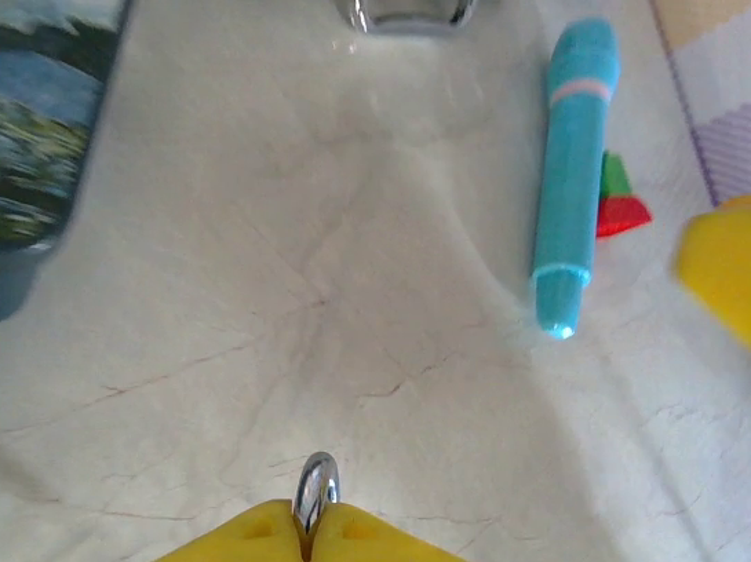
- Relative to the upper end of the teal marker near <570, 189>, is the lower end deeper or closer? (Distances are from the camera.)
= closer
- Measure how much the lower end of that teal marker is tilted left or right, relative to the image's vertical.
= left by 7°
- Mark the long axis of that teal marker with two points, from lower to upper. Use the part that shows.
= <553, 337> and <590, 19>
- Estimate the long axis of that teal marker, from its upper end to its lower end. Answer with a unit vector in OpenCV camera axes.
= [-0.21, 0.88, -0.42]
